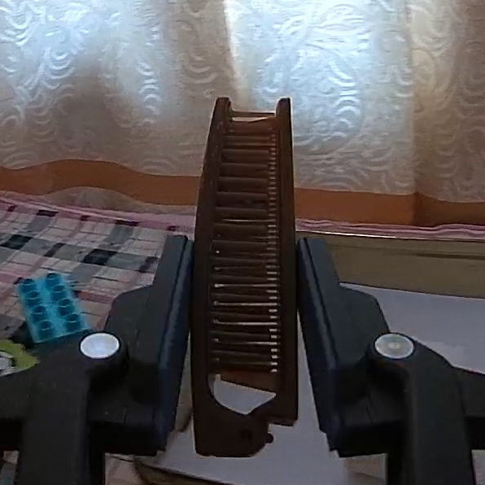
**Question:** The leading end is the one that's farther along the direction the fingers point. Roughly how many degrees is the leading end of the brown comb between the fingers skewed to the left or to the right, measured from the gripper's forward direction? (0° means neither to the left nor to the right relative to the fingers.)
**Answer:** To the right by 1°

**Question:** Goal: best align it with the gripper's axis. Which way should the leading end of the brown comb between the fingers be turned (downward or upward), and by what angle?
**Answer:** Turn it downward by 36°

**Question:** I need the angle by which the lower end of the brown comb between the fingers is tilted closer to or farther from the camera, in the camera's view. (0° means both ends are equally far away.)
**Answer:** Closer to the camera by 24°

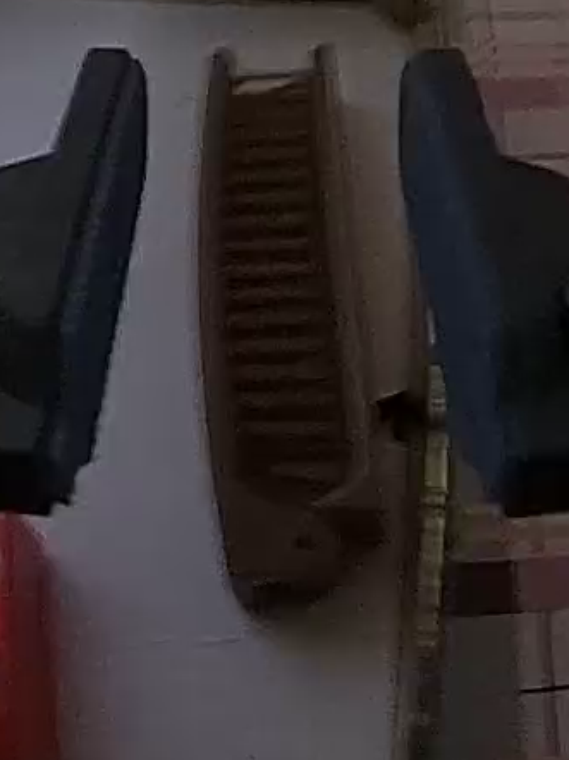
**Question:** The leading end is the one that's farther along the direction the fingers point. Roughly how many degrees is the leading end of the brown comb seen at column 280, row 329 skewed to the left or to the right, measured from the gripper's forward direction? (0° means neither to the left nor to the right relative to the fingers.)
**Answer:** To the left by 3°

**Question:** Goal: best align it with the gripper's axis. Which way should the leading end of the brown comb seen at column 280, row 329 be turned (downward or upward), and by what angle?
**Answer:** Turn it downward by 16°

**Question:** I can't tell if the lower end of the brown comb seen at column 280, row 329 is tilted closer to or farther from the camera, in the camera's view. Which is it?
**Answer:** Closer to the camera

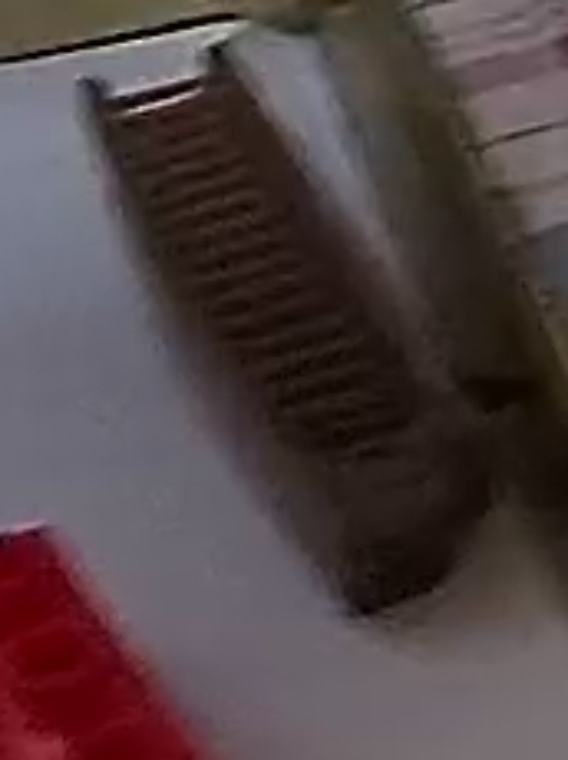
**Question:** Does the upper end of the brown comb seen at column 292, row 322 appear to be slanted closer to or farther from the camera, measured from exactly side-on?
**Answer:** Farther from the camera

